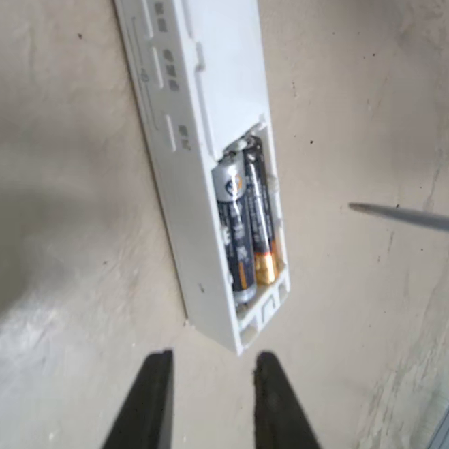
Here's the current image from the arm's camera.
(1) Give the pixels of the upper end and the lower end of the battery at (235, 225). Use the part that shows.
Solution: (226, 152) and (244, 303)
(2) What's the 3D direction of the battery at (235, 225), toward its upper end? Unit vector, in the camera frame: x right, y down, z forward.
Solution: x=-0.12, y=-0.80, z=-0.59
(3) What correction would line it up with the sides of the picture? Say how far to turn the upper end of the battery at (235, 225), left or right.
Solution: turn it right by 7 deg
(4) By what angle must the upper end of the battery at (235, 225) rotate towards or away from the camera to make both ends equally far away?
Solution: turn it away from the camera by 37 deg
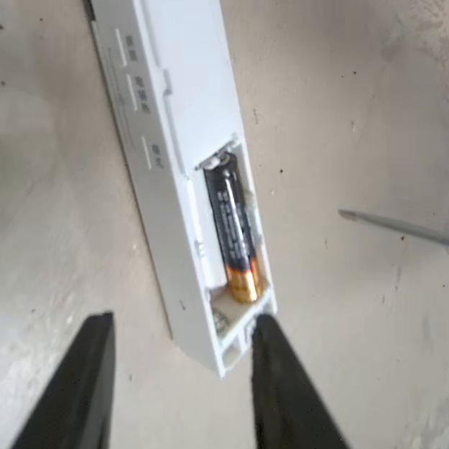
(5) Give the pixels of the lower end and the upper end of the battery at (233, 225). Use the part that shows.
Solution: (249, 303) and (218, 153)
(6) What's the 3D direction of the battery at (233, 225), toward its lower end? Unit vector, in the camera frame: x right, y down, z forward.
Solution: x=0.18, y=0.82, z=0.54
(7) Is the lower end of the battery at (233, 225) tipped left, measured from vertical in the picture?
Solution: no
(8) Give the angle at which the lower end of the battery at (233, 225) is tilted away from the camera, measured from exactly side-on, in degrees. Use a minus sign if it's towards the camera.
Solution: 34
